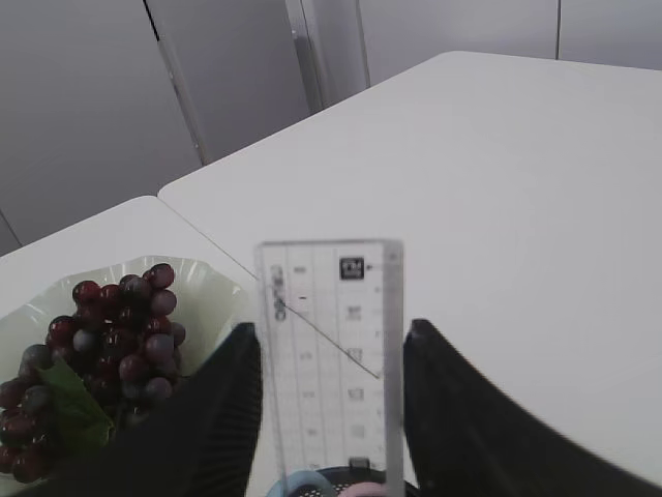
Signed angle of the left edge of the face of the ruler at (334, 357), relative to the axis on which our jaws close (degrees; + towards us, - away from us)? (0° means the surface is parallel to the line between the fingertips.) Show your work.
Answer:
Normal (right, down, forward): [0.00, 0.34, -0.94]
Line between the fingertips: [1.00, -0.01, 0.02]
Result: -1
